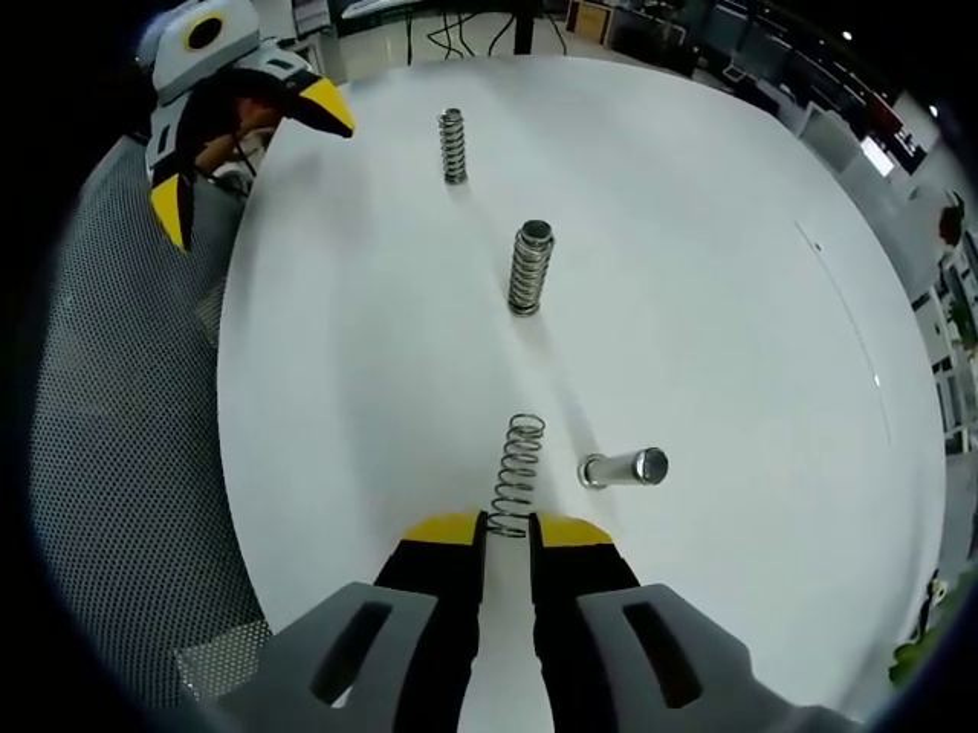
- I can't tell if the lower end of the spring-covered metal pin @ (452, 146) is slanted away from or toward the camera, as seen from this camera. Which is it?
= away
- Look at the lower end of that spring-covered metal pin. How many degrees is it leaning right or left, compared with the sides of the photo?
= right by 5°
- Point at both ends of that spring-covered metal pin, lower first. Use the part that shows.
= (456, 183) and (450, 108)
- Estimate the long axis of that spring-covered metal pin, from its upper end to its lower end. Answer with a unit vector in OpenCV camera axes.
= [0.00, 0.33, 0.94]
